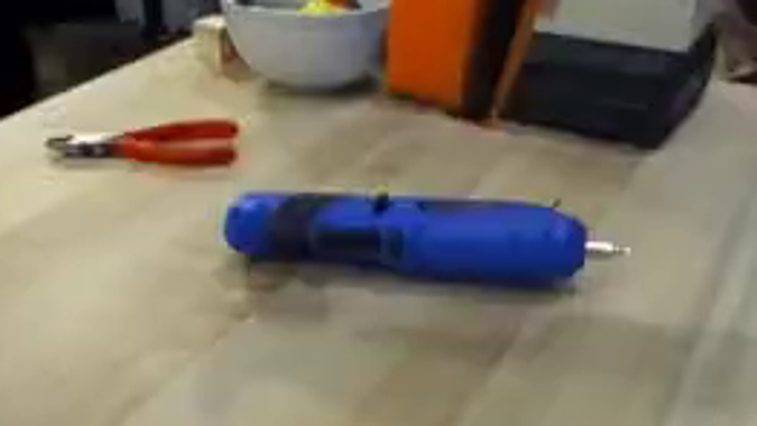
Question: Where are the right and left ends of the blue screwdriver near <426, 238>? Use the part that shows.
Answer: <625, 255> and <225, 221>

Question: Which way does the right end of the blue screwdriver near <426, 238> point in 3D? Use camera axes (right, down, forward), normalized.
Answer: x=0.98, y=0.07, z=-0.20

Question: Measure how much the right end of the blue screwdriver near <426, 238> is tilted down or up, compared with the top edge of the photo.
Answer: 5 degrees down

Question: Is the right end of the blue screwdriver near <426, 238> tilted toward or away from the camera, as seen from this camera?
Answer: Toward the camera

